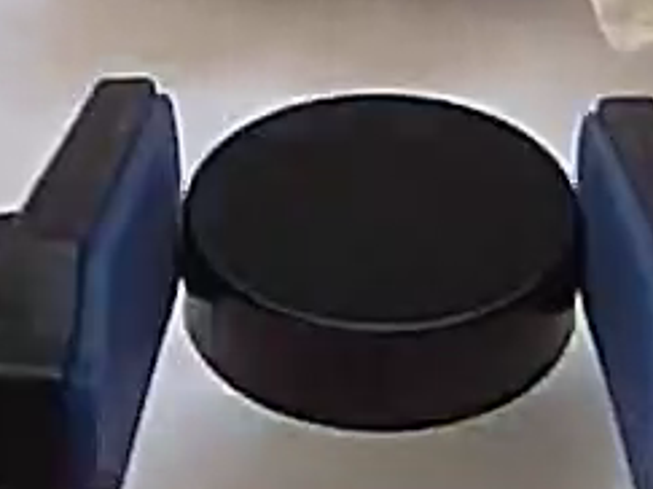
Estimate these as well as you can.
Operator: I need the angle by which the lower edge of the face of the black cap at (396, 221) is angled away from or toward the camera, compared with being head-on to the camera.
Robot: Toward the camera by 43 degrees
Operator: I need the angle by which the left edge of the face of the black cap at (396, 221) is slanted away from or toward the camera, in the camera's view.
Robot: Away from the camera by 5 degrees
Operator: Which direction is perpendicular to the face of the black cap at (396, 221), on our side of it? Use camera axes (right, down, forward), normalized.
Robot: [-0.09, -0.67, -0.74]
